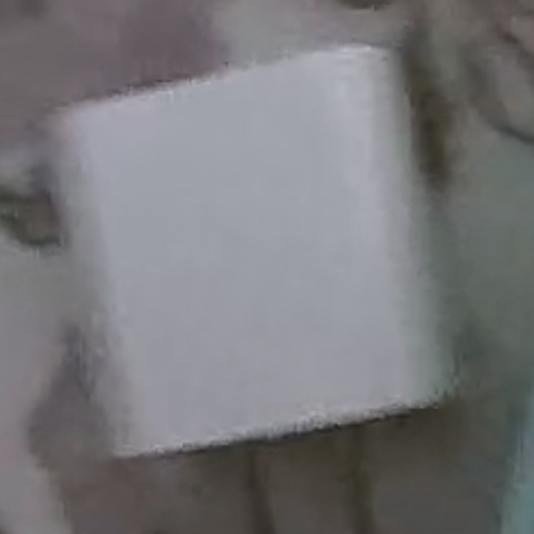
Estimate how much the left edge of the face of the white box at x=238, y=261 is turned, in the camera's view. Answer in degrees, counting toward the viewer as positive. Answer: -13
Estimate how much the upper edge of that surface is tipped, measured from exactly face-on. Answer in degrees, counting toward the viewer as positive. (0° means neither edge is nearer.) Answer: -3
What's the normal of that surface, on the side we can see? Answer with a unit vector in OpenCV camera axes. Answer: (-0.20, -0.04, -0.98)
